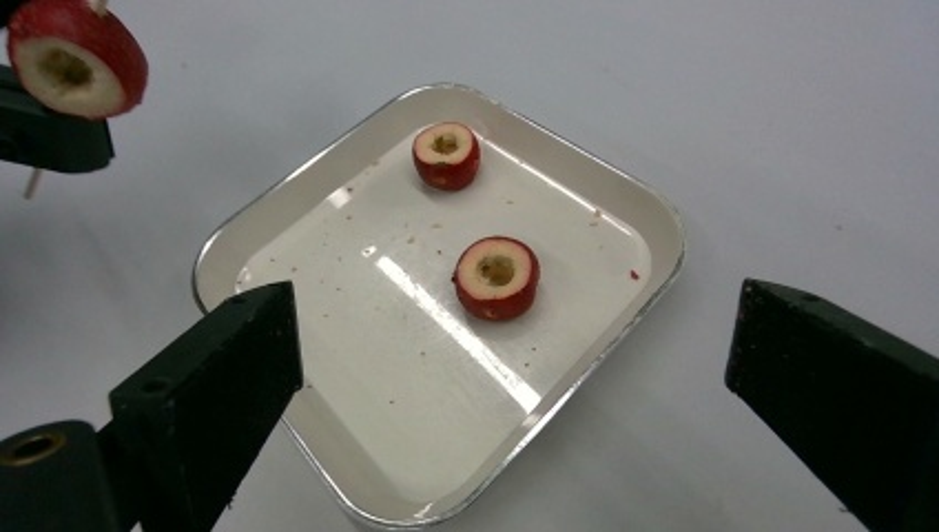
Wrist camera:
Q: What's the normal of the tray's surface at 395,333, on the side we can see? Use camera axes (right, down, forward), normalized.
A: x=-0.14, y=-0.52, z=-0.84
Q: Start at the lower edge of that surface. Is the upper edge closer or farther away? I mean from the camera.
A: farther away
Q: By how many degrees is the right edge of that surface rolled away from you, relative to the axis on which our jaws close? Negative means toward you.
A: -9
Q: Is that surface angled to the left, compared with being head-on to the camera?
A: yes
